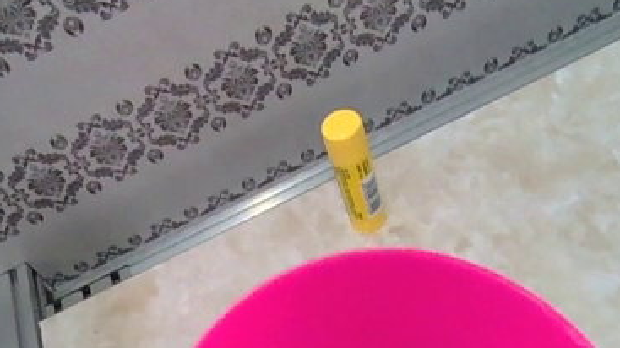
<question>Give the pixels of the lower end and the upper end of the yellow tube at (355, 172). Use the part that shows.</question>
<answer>(374, 232) and (335, 111)</answer>
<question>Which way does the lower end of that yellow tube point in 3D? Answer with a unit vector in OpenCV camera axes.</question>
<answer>(0.27, 0.65, 0.71)</answer>
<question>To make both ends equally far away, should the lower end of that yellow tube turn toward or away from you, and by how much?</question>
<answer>Turn it 47° toward me</answer>
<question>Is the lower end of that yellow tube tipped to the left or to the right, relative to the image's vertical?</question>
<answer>Right</answer>
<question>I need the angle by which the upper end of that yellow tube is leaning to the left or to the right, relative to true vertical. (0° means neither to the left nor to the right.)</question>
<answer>1° left</answer>
